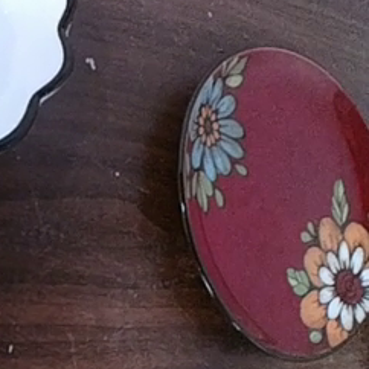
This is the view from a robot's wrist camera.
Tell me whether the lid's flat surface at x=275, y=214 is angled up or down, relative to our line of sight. up
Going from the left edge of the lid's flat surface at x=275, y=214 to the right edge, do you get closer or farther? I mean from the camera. farther
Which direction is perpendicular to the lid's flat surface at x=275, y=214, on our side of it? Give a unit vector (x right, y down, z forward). x=0.54, y=-0.21, z=-0.81
